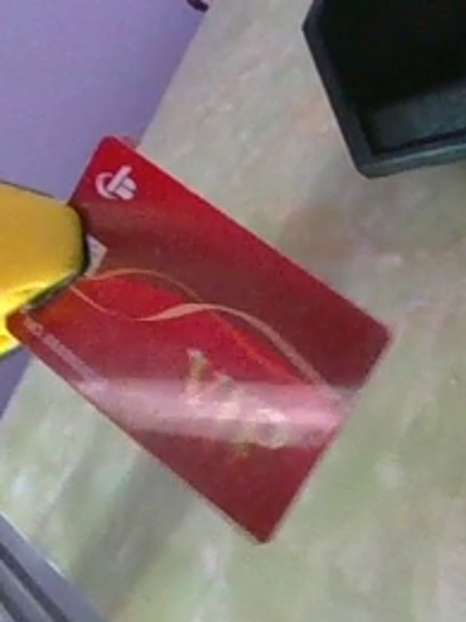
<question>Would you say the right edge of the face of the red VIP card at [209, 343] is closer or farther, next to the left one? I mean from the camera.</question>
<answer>Closer</answer>
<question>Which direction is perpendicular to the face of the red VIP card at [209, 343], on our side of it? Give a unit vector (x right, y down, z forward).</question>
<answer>[-0.49, -0.04, -0.87]</answer>
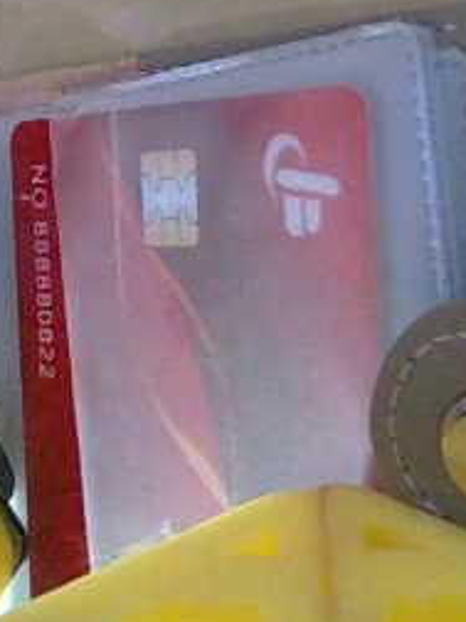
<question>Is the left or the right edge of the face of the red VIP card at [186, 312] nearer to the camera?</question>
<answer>The right edge</answer>
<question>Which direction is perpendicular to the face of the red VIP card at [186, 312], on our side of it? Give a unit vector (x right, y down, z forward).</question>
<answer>[-0.67, 0.11, -0.74]</answer>
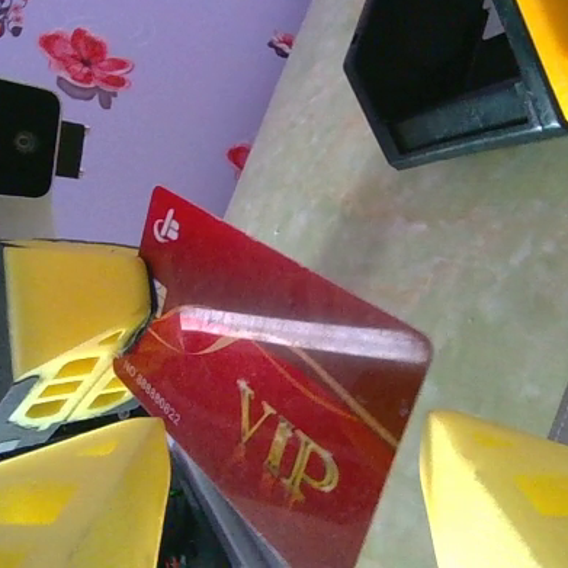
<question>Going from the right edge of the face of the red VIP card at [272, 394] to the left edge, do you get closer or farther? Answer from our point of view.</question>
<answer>Farther</answer>
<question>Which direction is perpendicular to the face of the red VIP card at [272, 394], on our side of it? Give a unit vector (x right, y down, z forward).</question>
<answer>[-0.69, 0.01, -0.72]</answer>
